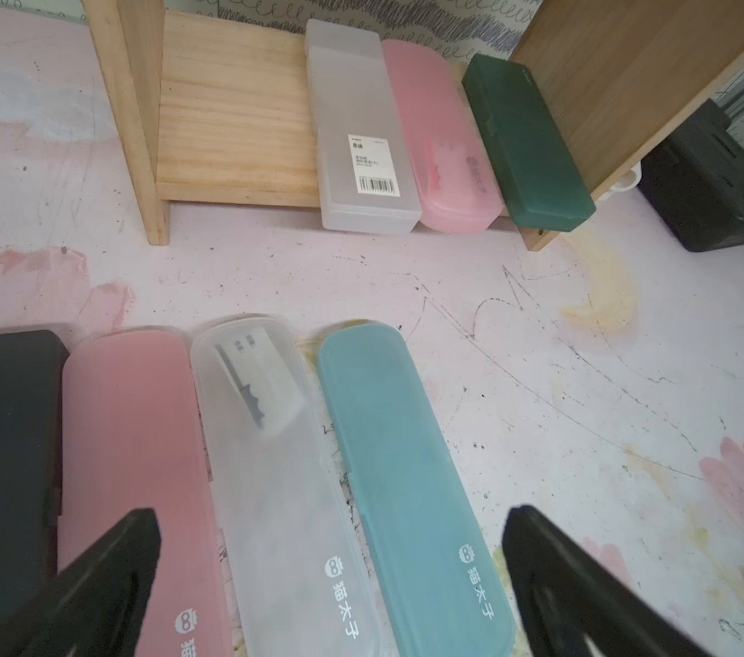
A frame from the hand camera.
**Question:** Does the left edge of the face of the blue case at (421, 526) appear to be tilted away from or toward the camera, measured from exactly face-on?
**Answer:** toward

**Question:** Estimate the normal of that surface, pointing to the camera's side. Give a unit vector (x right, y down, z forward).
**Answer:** [0.32, -0.46, -0.83]

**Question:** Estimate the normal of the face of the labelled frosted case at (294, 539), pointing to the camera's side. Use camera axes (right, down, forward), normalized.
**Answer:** [0.55, -0.45, -0.70]

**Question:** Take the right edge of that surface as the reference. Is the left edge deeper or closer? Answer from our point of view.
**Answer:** closer

